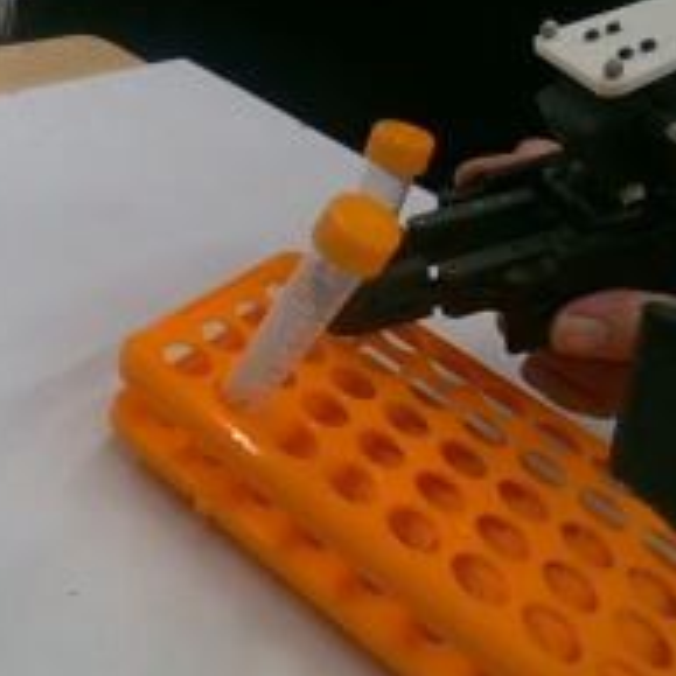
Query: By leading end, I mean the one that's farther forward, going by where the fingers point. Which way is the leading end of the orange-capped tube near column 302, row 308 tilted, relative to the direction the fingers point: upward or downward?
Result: downward
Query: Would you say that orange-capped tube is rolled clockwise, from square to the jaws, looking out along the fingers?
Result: yes
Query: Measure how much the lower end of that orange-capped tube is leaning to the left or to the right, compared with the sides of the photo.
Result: to the left by 35 degrees
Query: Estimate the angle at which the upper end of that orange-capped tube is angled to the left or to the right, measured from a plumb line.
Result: to the right by 7 degrees
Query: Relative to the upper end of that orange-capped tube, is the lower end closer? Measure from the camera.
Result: no
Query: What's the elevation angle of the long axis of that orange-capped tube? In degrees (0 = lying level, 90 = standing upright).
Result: 78 degrees
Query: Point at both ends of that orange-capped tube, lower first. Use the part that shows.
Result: column 231, row 409 and column 375, row 202
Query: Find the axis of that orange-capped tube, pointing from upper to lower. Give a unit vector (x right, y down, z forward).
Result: (-0.46, 0.60, 0.66)
